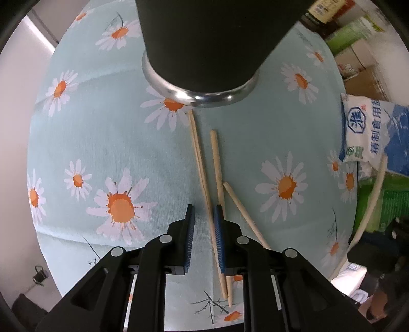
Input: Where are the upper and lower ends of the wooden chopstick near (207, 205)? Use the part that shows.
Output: (190, 110) and (225, 298)
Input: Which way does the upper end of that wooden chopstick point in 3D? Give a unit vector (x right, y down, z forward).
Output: (-0.18, -0.98, 0.00)
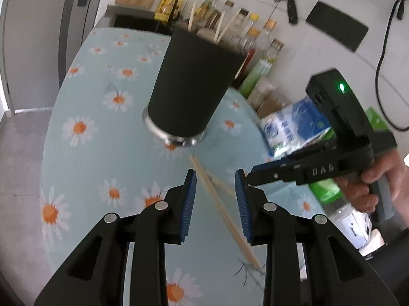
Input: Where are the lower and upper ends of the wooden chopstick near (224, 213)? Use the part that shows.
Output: (258, 270) and (192, 153)
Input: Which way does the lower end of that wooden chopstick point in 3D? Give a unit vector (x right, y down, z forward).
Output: (0.43, 0.79, -0.43)
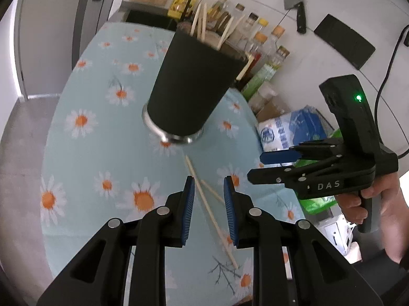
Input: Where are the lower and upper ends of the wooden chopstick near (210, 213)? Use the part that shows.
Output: (237, 269) and (186, 155)
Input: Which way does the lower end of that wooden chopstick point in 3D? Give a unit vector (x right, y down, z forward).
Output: (0.38, 0.86, -0.35)
